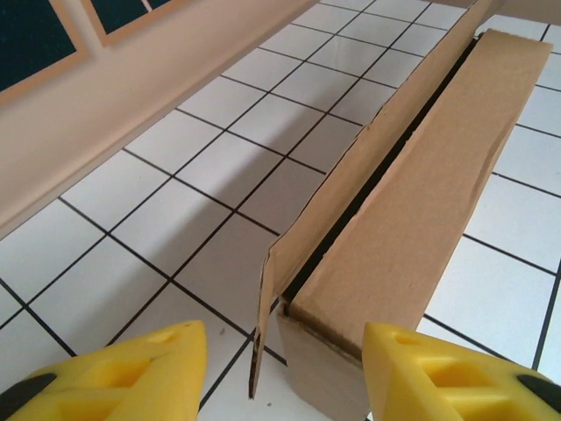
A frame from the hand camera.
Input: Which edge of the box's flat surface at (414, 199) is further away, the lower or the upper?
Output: upper
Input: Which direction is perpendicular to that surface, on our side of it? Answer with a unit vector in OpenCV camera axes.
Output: (-0.06, -0.60, -0.79)
